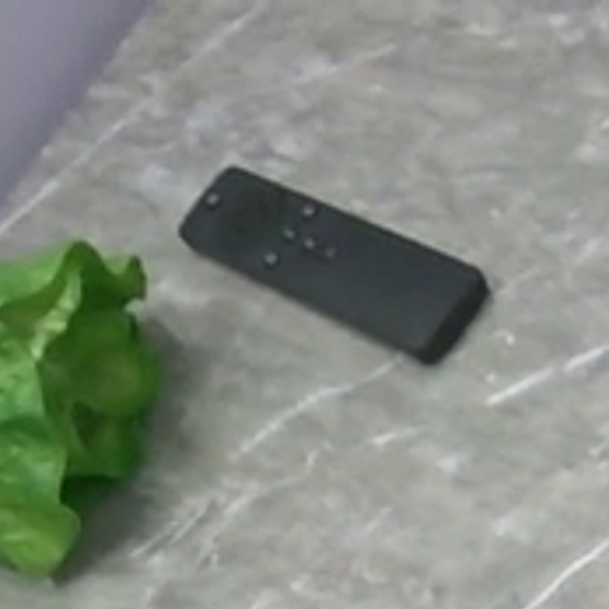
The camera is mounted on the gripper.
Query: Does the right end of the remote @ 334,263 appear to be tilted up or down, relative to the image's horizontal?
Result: Down
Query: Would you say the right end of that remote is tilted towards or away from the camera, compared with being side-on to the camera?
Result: Towards
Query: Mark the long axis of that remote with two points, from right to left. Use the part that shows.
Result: 472,329 and 192,195
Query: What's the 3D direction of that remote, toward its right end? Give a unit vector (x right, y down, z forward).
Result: [0.65, 0.31, -0.69]
